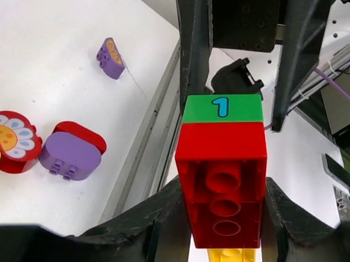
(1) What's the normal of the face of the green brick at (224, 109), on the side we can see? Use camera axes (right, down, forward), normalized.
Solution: [-0.17, -0.73, -0.67]
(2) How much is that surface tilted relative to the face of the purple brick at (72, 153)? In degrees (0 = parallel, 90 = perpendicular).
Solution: 43°.
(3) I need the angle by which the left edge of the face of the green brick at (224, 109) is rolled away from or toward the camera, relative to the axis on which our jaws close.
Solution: 1° away from the camera.
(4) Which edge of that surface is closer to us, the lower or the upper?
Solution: The lower edge.
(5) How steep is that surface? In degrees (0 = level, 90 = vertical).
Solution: 43°.
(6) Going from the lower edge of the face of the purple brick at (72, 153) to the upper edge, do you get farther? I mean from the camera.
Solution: Yes.
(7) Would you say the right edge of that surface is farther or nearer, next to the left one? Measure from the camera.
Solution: Farther.
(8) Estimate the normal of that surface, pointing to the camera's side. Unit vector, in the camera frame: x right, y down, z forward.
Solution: [0.53, -0.52, -0.67]
